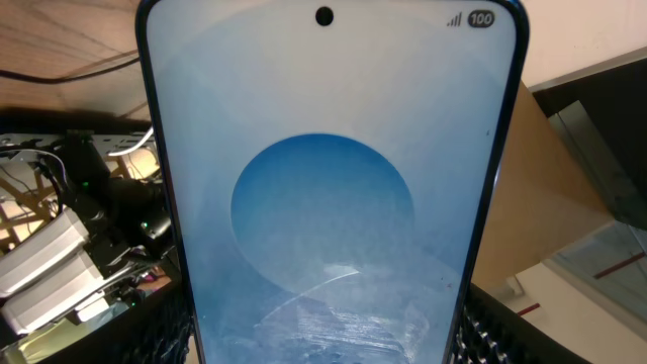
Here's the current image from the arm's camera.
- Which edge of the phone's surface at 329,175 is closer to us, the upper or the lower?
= upper
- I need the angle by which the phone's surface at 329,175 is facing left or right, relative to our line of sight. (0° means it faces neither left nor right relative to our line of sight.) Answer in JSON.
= {"direction": "left", "degrees": 2}
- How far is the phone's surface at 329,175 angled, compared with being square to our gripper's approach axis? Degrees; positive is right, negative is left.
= -2
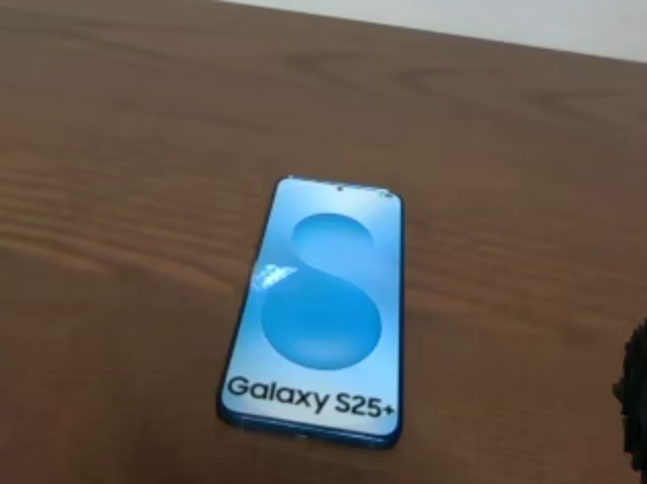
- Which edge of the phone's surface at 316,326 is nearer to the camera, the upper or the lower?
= lower
